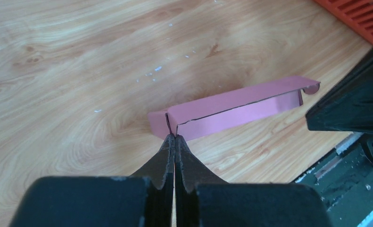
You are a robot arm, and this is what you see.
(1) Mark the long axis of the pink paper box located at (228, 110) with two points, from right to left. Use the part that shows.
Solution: (320, 86) and (151, 130)
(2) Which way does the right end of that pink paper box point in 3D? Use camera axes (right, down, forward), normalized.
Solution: x=0.92, y=-0.23, z=0.33
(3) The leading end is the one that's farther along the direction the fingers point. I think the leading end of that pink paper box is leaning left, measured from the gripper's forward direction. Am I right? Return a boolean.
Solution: false
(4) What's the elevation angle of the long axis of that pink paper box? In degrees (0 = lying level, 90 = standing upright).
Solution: 0°
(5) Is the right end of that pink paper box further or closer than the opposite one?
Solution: further
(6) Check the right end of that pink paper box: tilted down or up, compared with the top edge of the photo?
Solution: up
